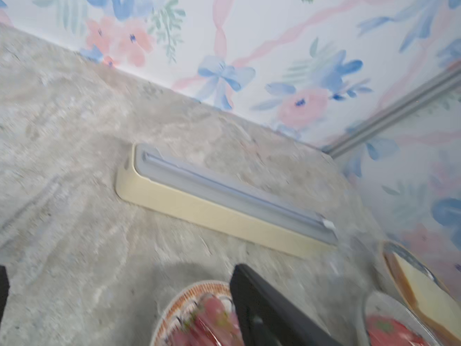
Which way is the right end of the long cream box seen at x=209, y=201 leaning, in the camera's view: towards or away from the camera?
Away.
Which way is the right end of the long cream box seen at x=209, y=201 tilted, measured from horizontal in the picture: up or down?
Down.
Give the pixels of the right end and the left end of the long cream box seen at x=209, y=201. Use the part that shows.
x=336, y=248 and x=118, y=168
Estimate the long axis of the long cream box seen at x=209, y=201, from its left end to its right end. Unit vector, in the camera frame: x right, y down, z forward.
x=0.70, y=0.28, z=0.66
